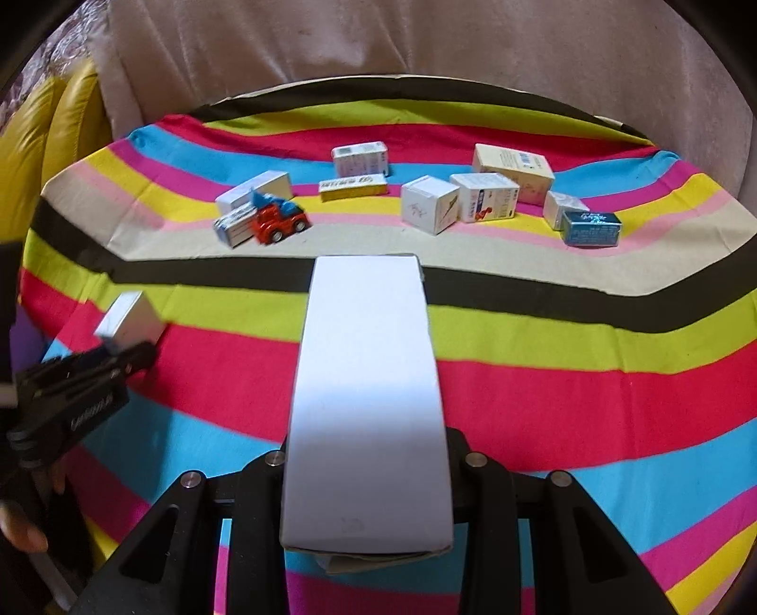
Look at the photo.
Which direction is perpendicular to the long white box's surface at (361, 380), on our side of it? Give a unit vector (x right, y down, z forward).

x=0.02, y=-0.54, z=-0.84

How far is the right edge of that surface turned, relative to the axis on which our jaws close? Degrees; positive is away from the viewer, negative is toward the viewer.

0

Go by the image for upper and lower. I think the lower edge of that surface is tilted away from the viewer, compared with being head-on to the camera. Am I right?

no

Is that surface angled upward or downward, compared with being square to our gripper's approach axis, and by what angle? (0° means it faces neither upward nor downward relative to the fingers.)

44 deg upward

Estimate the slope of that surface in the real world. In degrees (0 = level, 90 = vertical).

11 deg

